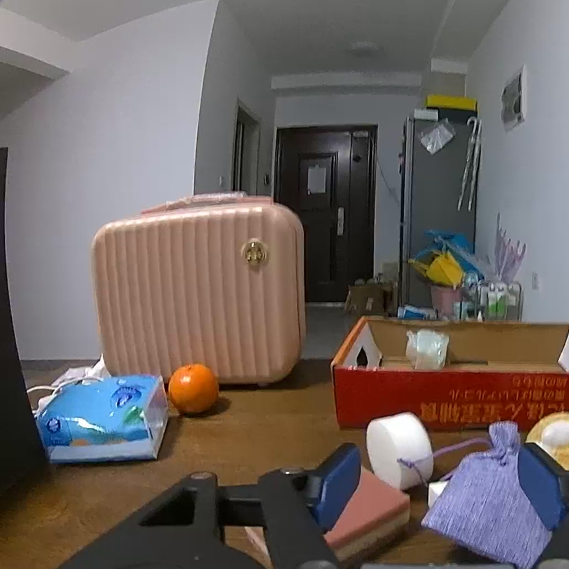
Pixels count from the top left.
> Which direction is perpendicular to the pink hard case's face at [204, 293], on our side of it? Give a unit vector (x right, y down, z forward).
[-0.16, 0.14, -0.98]
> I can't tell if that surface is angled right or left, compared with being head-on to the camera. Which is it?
left
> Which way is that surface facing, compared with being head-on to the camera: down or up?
down
